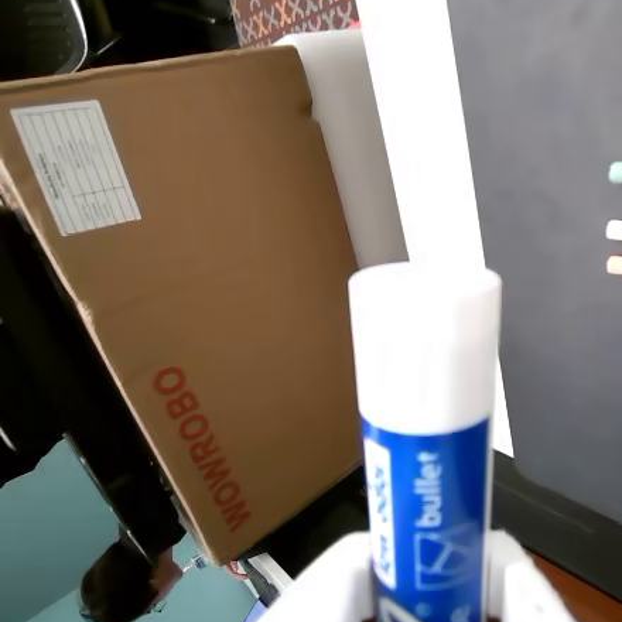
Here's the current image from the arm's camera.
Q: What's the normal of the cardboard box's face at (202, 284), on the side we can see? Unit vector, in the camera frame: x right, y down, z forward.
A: x=0.55, y=0.17, z=-0.82
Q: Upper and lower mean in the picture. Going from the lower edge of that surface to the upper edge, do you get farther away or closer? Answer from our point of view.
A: Closer
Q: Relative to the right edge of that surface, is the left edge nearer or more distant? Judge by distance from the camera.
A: Nearer
